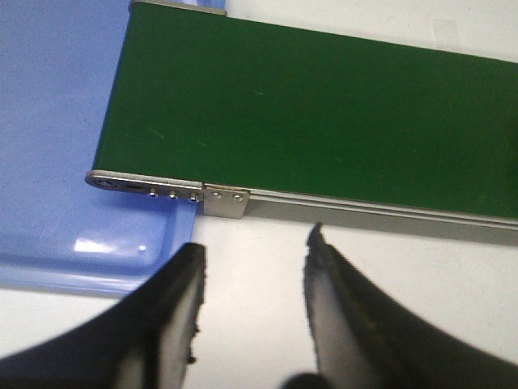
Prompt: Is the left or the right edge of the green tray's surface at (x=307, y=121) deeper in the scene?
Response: right

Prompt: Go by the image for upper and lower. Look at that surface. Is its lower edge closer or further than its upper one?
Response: closer

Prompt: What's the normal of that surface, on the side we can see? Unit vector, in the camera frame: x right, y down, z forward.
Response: [0.14, -0.31, -0.94]

